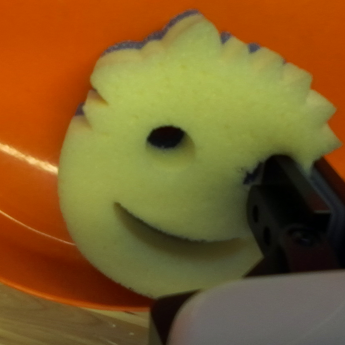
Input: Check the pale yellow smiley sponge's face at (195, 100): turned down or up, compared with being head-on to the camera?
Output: down
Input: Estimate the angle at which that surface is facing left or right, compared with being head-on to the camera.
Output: 2° left
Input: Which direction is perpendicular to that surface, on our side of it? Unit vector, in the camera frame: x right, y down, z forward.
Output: x=-0.08, y=0.49, z=-0.87
